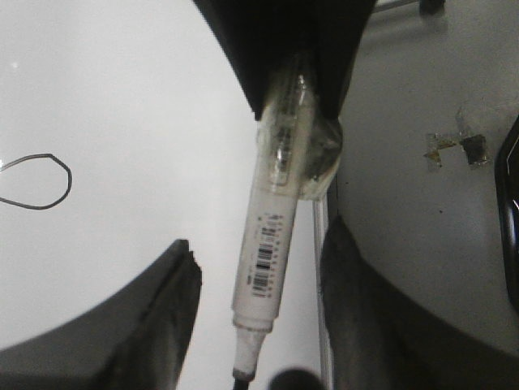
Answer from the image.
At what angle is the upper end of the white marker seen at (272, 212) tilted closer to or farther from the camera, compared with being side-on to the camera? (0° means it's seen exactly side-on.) Farther by 2 deg
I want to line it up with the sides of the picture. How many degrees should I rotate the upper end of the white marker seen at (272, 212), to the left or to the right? Turn it left by 9 deg
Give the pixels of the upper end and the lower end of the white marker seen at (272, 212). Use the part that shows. (296, 54) and (247, 382)
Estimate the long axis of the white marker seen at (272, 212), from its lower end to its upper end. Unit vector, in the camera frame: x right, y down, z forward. x=0.15, y=-0.99, z=0.06
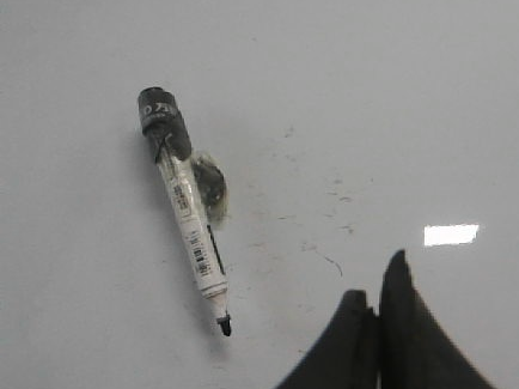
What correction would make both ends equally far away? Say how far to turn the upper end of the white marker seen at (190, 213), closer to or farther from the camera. Turn it closer to the camera by 9 deg
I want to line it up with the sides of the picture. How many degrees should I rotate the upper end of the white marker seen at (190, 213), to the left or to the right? Turn it right by 17 deg
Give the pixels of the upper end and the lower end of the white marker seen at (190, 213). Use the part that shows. (151, 87) and (228, 335)
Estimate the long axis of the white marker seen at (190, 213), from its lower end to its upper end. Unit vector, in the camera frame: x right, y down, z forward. x=-0.30, y=-0.94, z=0.15
